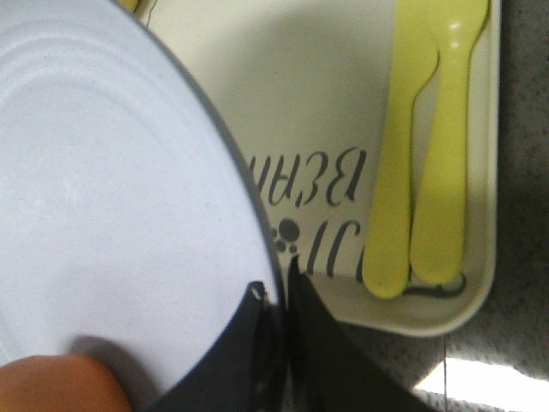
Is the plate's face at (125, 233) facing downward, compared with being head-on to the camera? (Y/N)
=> Y
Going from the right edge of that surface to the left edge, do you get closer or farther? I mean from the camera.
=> Farther.
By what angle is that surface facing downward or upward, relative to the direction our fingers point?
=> 9 degrees upward.
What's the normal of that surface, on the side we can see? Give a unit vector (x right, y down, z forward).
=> x=-0.47, y=0.21, z=-0.86
